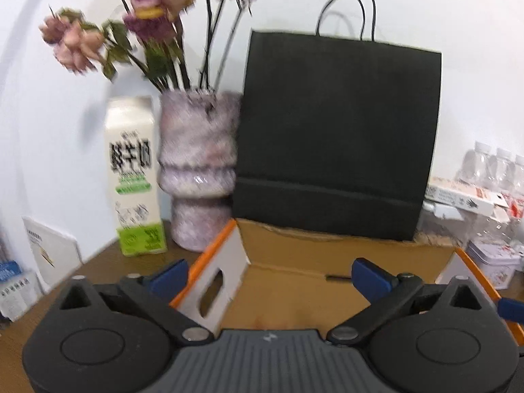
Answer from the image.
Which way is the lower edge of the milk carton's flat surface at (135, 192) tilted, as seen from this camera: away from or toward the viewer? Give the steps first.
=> Normal (right, down, forward): [0.43, 0.31, -0.85]
Result: Away
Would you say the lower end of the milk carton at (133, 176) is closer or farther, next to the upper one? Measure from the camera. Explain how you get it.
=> Ends: lower (144, 255); upper (131, 96)
Axis, upper to lower (right, down, forward): [-0.03, 0.95, 0.30]
Result: Farther
